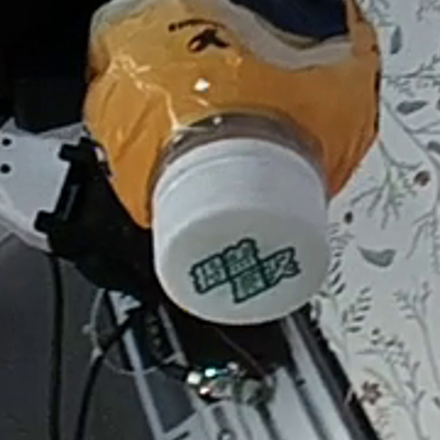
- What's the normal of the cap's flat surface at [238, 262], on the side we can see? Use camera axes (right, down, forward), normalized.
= [0.06, 0.62, -0.78]
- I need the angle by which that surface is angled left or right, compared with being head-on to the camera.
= right by 6 deg
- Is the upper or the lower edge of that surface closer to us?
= upper
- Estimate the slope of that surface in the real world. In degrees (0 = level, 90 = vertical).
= 72 deg
